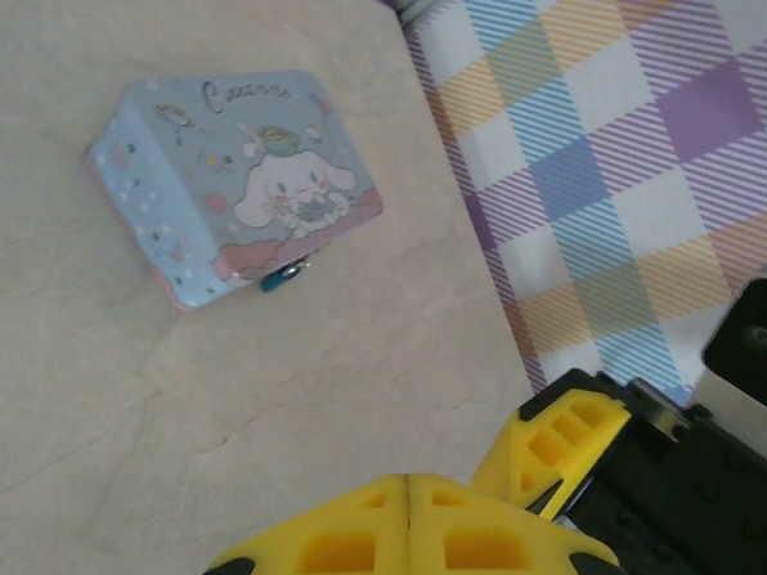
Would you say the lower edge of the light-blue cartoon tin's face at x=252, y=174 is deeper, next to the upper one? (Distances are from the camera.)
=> nope
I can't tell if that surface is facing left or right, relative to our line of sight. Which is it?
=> right
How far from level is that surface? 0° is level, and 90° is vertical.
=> 0°
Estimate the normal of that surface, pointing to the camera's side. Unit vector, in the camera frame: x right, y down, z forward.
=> x=0.72, y=-0.32, z=-0.62
